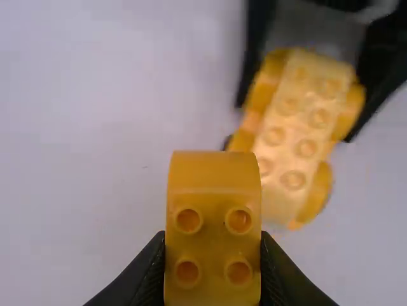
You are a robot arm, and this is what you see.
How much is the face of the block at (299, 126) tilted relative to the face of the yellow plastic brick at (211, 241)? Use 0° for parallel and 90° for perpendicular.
4 deg
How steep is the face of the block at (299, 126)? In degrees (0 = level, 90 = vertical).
2 deg
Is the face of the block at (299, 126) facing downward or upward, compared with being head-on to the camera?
up
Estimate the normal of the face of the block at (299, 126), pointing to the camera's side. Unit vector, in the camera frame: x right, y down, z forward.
[-0.12, -0.15, -0.98]
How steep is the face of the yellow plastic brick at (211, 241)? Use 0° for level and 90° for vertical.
3 deg
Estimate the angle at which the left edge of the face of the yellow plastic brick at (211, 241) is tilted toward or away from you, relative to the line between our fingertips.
away by 1 deg
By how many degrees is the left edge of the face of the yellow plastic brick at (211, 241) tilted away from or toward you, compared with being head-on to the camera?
away by 1 deg
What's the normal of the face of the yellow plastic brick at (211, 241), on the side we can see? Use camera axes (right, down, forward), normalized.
[-0.05, -0.14, -0.99]
